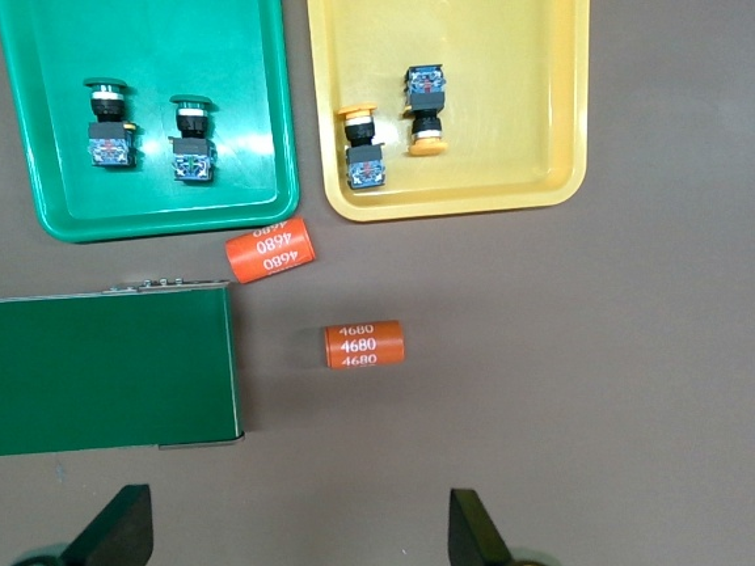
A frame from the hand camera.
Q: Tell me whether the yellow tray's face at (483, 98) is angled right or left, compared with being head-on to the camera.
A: Right.
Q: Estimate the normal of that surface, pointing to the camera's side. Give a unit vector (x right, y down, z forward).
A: (0.14, 0.15, -0.98)
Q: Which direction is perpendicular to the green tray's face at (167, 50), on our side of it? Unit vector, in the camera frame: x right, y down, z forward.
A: (0.15, 0.15, -0.98)
